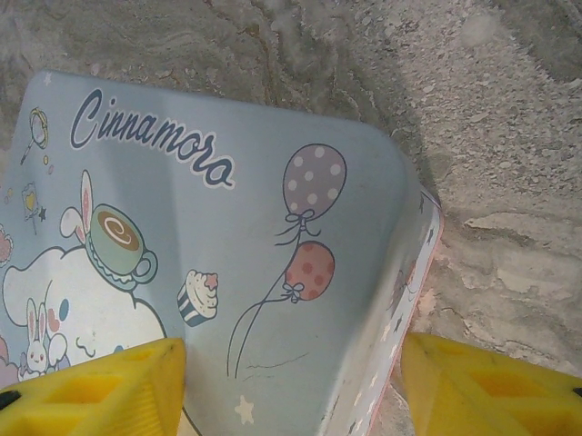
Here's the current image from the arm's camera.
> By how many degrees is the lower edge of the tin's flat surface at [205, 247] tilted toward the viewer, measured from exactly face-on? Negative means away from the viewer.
2
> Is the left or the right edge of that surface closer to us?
right
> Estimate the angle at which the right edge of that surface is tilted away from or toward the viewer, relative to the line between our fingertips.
28 deg toward
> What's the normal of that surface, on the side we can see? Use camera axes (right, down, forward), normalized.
(-0.48, -0.09, -0.87)
